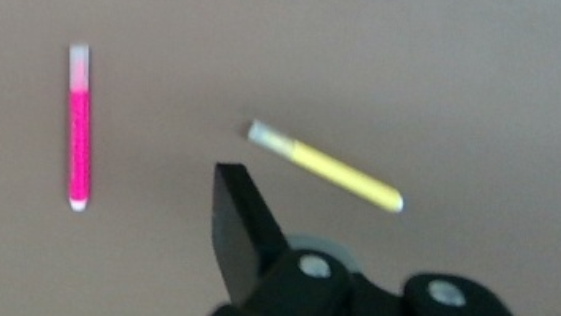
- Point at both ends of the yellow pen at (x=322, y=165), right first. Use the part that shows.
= (x=403, y=206) and (x=249, y=128)
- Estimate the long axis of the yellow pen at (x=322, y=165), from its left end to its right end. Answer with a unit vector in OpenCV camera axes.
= (0.85, 0.40, 0.34)
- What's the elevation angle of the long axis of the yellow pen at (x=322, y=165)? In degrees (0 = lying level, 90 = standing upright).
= 1°
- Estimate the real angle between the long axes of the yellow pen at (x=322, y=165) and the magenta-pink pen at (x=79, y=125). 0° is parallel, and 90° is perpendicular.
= 64°
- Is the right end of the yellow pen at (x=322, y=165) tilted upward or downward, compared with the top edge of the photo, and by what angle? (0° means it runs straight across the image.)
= 27° downward
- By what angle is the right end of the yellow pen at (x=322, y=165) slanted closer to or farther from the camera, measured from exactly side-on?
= 24° farther from the camera
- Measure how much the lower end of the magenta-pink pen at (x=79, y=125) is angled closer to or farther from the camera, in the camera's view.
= 16° farther from the camera
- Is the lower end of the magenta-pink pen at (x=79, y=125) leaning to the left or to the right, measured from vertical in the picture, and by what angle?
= 0°
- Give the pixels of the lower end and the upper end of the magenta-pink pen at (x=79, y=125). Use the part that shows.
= (x=79, y=210) and (x=79, y=45)
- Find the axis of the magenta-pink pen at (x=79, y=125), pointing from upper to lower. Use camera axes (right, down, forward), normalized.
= (-0.05, 0.95, 0.30)
